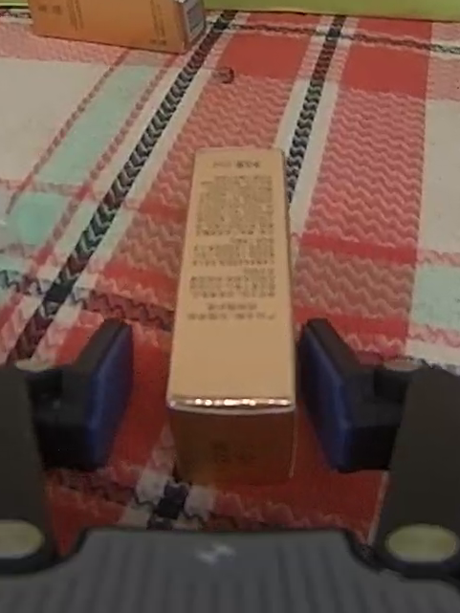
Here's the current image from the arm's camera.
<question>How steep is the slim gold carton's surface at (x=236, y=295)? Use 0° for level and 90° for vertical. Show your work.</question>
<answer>Normal (right, down, forward): (-0.03, -0.67, -0.75)
Up: (-0.05, -0.66, -0.75)
Result: 1 deg</answer>
